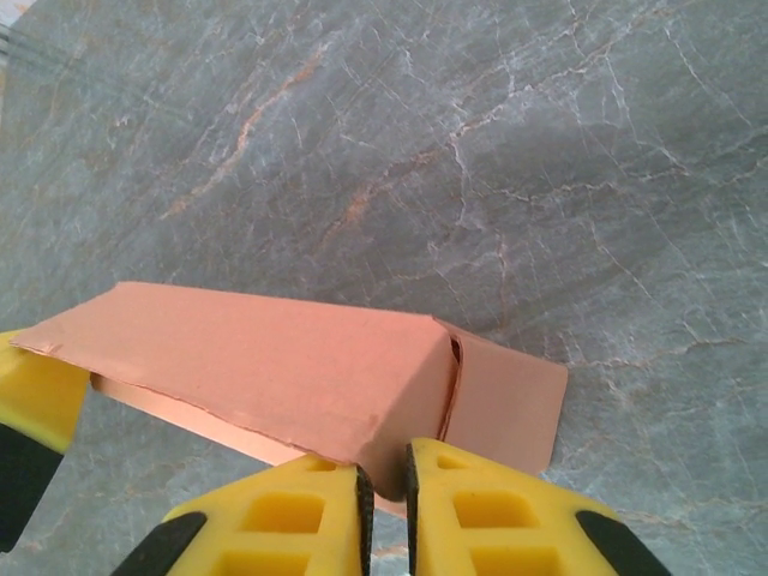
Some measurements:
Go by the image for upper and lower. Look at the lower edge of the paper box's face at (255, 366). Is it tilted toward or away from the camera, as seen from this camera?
Toward.
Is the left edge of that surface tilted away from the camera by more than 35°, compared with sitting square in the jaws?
No.
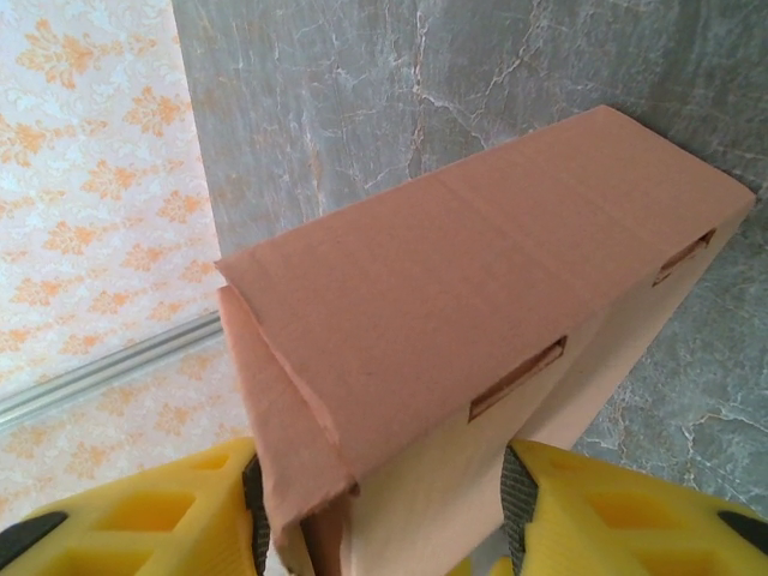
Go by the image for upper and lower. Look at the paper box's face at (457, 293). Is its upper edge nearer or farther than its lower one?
Farther.
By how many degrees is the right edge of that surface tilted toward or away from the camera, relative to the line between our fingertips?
1° toward.
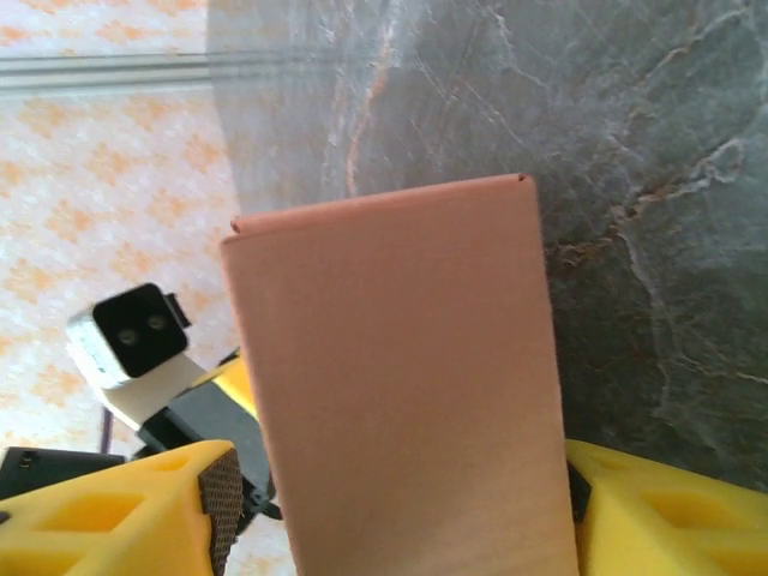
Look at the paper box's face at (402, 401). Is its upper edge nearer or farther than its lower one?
Nearer.
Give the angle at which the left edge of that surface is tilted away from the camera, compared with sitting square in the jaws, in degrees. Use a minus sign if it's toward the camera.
-6
